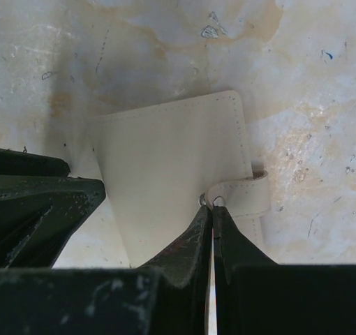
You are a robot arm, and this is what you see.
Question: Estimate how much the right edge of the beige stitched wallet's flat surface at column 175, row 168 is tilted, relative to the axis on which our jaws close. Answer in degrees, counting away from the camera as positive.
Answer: 0

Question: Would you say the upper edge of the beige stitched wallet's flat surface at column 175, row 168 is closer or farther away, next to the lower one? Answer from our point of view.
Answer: closer

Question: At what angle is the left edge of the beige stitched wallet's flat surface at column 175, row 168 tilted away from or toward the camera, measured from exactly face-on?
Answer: 8 degrees away

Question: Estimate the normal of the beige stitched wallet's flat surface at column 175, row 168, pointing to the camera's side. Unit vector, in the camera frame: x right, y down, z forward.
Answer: (-0.12, 0.27, -0.96)

